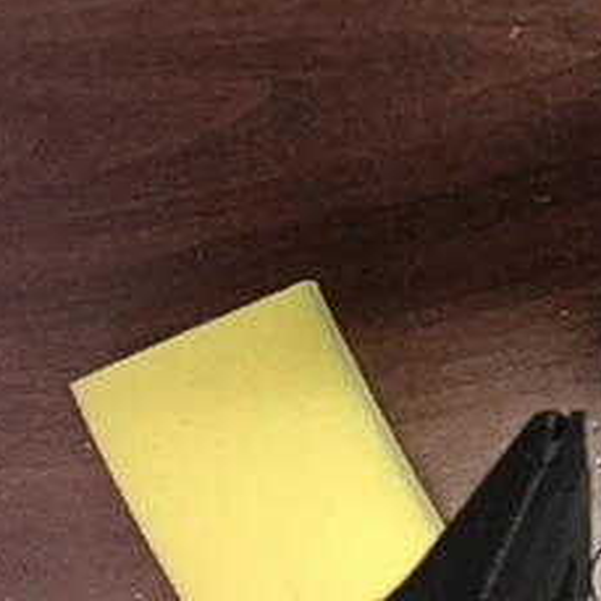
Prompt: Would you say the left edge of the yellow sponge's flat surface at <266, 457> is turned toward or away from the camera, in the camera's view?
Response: Away.

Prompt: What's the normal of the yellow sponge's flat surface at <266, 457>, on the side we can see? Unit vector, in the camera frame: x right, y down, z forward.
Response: (-0.13, -0.03, -0.99)

